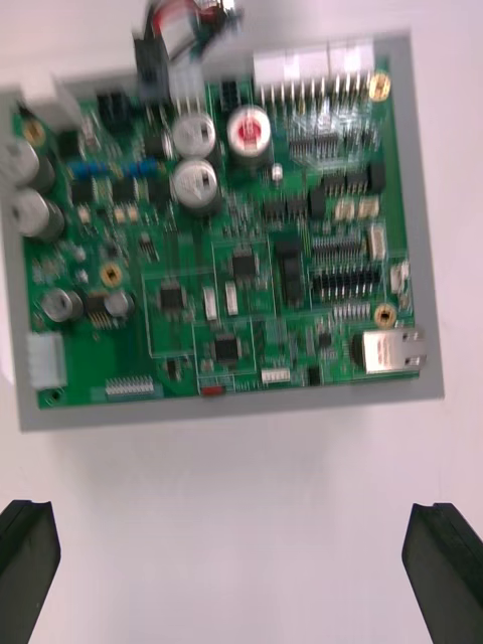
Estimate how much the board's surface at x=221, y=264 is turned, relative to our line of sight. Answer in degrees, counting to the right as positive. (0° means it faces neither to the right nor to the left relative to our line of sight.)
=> -6
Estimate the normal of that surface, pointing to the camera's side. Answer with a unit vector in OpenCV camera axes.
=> [-0.05, 0.03, -1.00]
